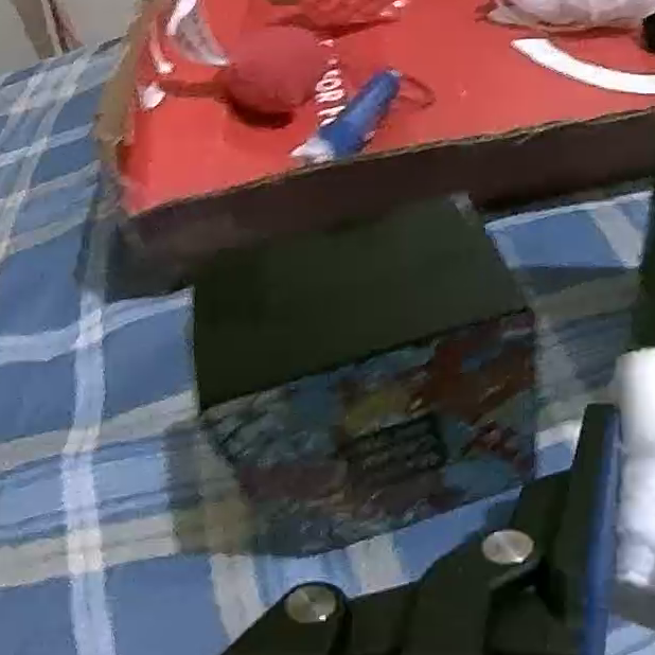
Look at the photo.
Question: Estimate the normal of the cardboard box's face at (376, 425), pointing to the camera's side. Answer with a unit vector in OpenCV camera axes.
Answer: [0.17, 0.69, -0.70]

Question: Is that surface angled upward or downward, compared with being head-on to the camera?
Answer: Down

